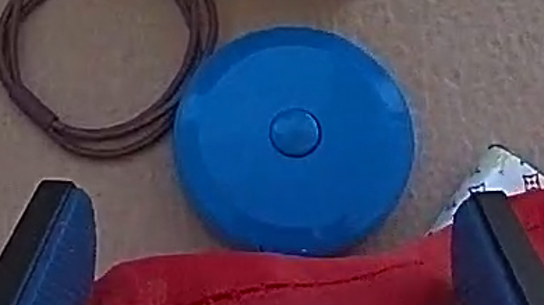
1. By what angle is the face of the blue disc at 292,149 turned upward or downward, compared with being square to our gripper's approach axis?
up by 42°
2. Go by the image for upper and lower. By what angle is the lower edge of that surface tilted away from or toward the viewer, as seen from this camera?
toward by 15°
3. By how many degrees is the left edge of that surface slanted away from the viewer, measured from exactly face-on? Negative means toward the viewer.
-4
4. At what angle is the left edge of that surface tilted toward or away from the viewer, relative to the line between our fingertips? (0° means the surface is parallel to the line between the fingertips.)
toward by 2°
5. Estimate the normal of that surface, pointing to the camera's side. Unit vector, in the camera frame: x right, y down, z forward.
[0.05, -0.26, -0.96]
